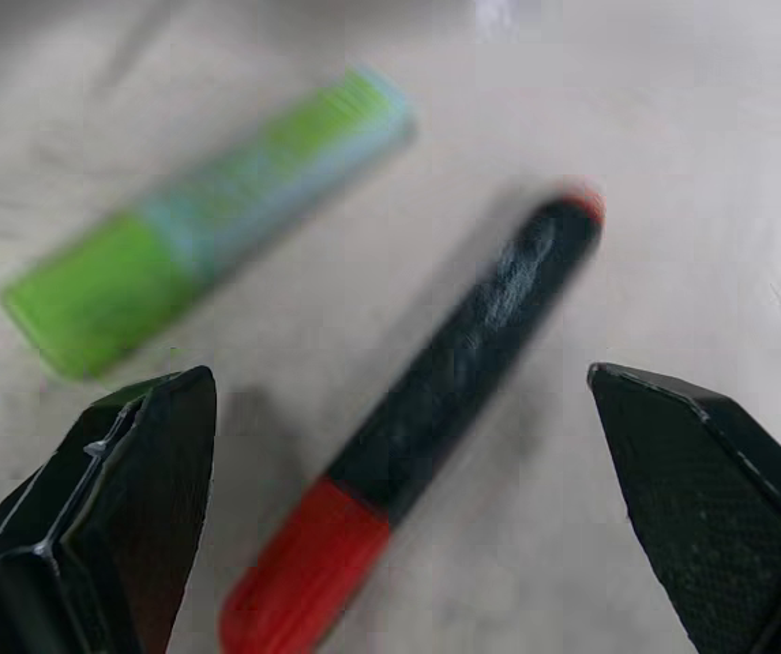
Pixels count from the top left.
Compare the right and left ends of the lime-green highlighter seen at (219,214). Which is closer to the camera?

The left end

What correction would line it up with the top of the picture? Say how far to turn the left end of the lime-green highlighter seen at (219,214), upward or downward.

Turn it 37° upward

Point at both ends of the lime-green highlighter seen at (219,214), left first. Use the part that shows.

(39,352) and (395,81)

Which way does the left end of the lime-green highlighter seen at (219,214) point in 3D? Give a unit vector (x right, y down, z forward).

[-0.62, 0.65, -0.44]

